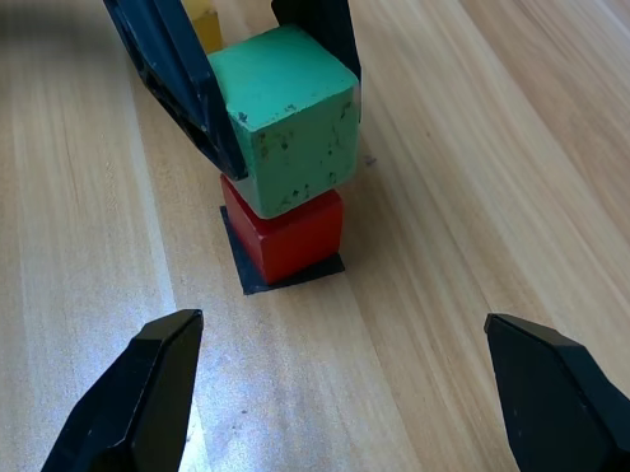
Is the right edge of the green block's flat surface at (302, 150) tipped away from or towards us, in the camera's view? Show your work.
Normal (right, down, forward): [0.52, 0.63, -0.58]
Result: Away from us
